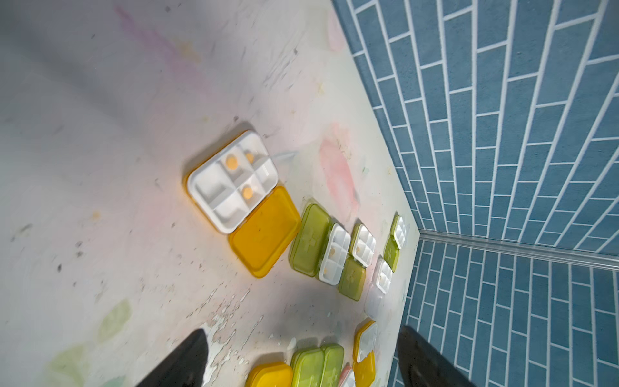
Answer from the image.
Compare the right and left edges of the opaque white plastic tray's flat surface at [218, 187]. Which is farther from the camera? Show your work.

Normal (right, down, forward): x=0.75, y=0.14, z=-0.65
Result: right

